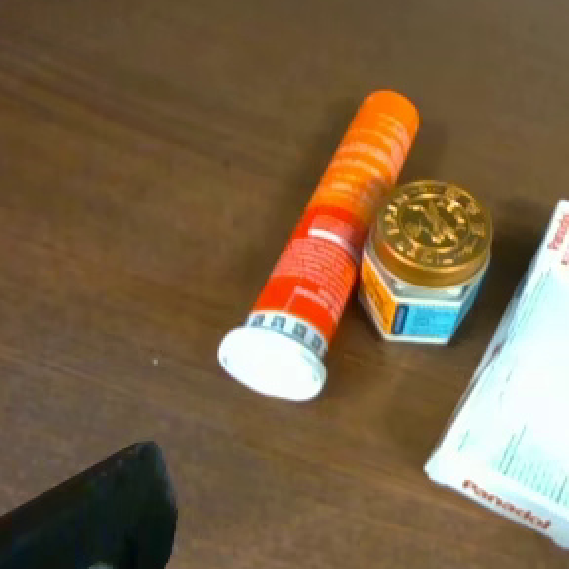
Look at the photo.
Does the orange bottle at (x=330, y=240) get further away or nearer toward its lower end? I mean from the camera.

Nearer.

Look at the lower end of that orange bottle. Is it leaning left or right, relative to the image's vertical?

Left.

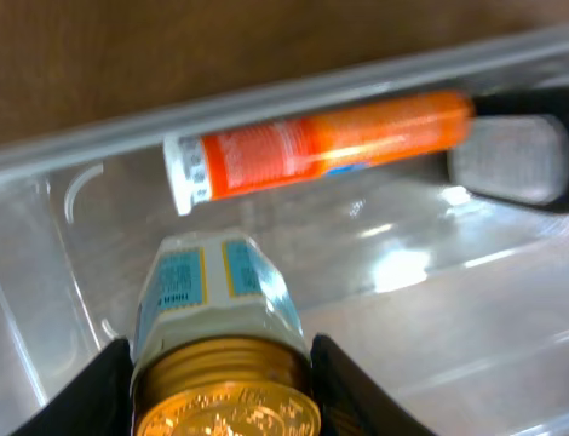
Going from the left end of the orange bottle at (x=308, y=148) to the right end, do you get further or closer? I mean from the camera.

Further.

